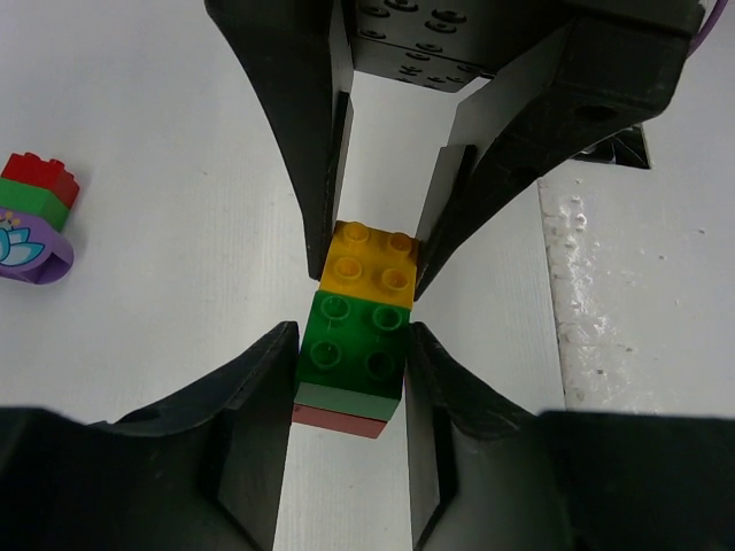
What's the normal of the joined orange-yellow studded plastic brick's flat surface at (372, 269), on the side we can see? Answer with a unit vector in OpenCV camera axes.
[0.15, -0.58, -0.80]

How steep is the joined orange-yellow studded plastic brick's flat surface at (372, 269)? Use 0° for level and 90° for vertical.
19 degrees

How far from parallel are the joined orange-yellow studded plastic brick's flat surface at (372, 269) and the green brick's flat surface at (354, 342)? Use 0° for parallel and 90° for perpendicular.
8 degrees

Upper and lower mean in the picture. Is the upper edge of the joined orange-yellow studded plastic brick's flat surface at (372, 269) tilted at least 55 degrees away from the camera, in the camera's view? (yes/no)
No

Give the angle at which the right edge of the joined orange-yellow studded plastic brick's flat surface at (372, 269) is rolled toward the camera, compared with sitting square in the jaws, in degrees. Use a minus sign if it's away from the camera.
-8

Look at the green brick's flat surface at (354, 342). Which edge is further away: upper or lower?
Upper

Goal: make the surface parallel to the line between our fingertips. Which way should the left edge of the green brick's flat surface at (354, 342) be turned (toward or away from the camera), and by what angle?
Turn it 8 degrees away from the camera

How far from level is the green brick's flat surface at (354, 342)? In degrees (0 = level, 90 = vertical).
12 degrees

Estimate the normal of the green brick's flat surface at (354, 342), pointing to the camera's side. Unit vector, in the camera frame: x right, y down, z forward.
[0.15, -0.47, -0.87]

